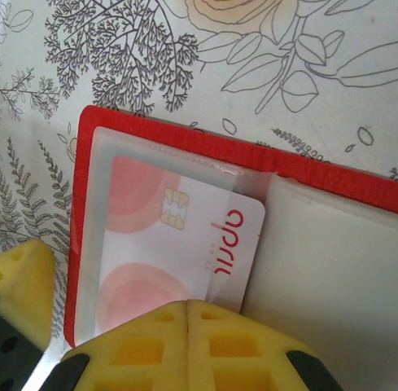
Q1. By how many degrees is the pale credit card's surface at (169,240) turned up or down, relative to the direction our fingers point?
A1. Up by 15°

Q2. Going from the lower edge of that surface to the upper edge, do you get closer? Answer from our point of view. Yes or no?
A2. Yes

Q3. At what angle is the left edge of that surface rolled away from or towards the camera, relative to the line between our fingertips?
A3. Away by 36°

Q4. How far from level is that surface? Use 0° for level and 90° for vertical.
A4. 1°

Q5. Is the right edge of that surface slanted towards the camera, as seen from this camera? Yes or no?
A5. Yes

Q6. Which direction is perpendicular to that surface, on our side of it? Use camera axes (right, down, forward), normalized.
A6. (-0.54, 0.15, -0.83)

